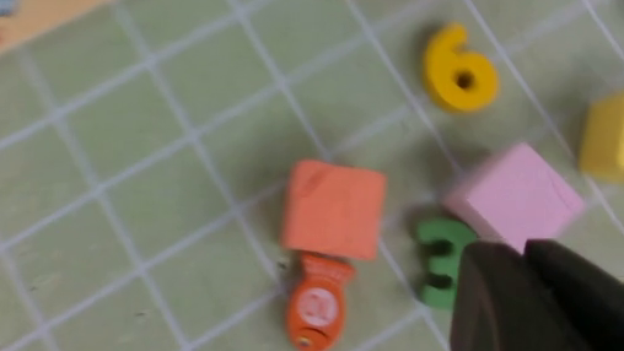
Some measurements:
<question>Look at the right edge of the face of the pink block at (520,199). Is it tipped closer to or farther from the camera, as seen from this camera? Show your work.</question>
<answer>Normal (right, down, forward): (0.12, -0.16, -0.98)
Result: farther</answer>
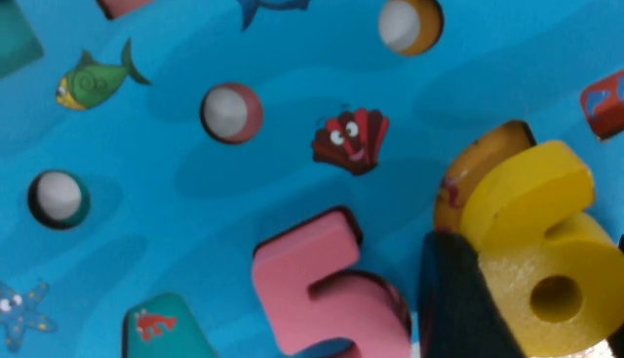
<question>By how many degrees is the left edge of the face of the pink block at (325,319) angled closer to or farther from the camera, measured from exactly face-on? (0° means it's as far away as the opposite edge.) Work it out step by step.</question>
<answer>Normal (right, down, forward): (0.04, 0.22, -0.97)
Result: closer by 4 degrees</answer>
